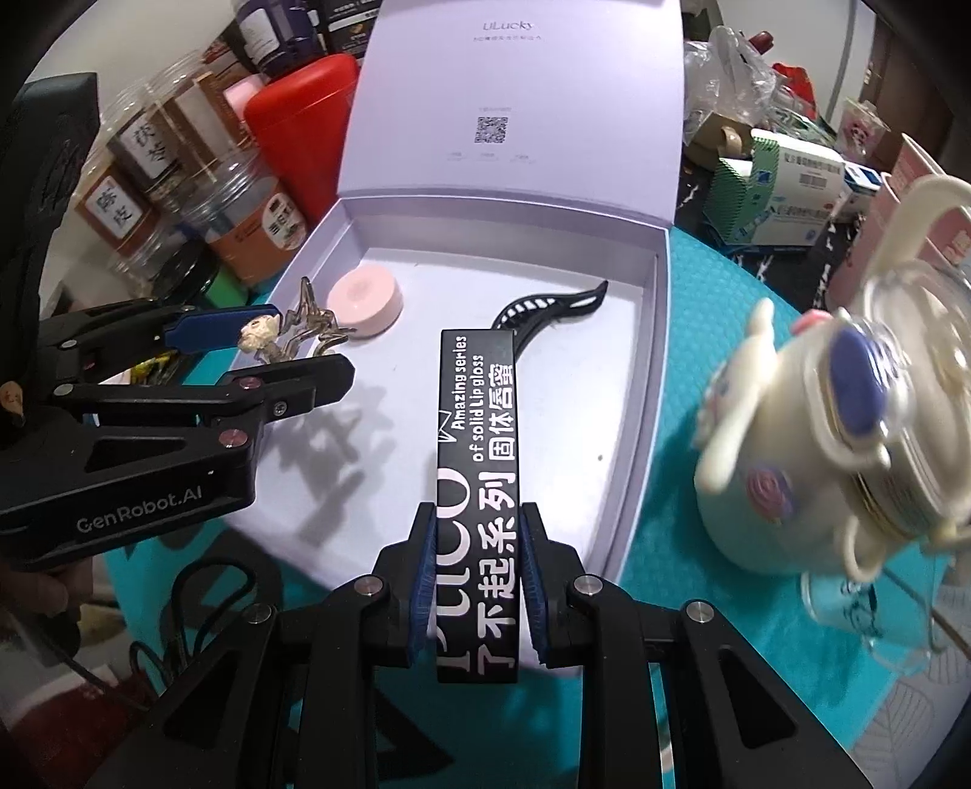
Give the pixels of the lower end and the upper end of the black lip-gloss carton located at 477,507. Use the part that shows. 480,684 and 475,329
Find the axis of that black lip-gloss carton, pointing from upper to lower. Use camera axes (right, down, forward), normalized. (0.02, 0.94, -0.35)
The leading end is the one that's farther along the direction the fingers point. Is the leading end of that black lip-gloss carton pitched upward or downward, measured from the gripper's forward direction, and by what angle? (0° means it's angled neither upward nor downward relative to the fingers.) 57 degrees upward.
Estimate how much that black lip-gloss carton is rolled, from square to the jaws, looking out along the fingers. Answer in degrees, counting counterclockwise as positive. 1
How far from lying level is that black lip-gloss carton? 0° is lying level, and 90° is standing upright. 2 degrees.
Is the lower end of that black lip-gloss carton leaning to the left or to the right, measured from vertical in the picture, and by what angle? 1 degree to the right.
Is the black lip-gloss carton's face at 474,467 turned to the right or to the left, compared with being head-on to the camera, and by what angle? 4 degrees to the left.
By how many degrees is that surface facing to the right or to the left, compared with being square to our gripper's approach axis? 4 degrees to the left.
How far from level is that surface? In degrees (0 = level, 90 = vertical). 6 degrees.
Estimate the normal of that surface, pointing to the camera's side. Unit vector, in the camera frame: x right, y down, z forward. (-0.04, -0.34, -0.94)
